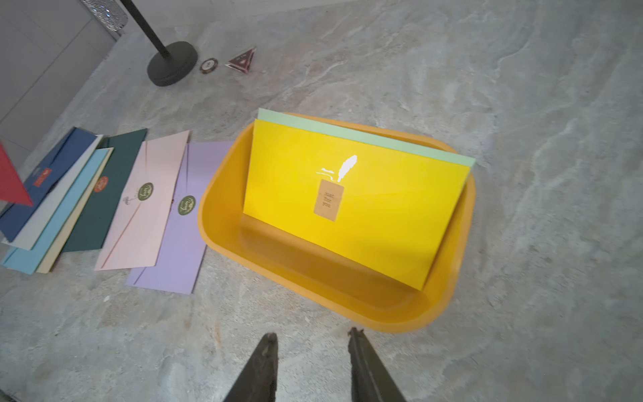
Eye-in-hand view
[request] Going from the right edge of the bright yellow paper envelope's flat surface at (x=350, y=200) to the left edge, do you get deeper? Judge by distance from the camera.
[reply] Yes
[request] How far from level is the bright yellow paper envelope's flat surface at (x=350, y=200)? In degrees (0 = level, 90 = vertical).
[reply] 42°
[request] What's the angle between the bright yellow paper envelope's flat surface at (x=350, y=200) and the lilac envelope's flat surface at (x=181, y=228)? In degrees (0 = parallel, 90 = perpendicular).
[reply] 42°
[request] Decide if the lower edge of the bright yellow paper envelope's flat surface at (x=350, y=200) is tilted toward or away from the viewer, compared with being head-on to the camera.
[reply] Away
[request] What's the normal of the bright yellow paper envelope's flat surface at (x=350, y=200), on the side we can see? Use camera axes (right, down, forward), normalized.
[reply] [-0.38, 0.24, -0.89]
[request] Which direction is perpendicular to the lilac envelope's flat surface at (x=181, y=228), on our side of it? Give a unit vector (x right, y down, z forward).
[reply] [-0.19, -0.45, -0.87]
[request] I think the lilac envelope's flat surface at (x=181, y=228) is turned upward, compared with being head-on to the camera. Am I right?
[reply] Yes
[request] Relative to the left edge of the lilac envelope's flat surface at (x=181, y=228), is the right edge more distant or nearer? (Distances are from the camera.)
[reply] Nearer
